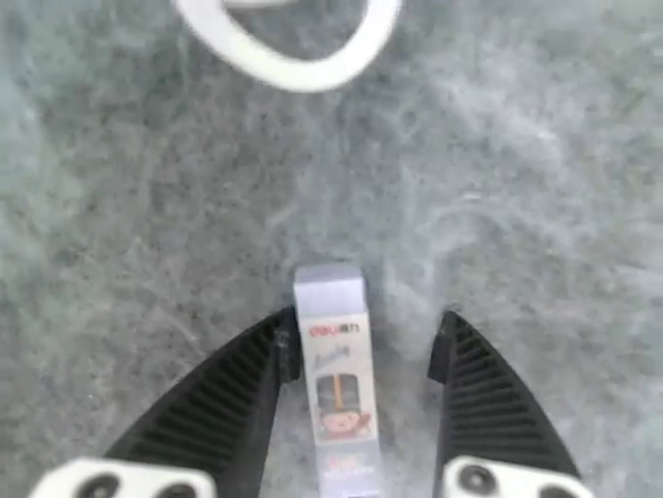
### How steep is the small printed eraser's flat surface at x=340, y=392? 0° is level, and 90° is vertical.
5 degrees

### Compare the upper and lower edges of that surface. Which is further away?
Lower

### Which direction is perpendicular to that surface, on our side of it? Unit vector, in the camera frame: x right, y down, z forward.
(0.00, 0.31, -0.95)

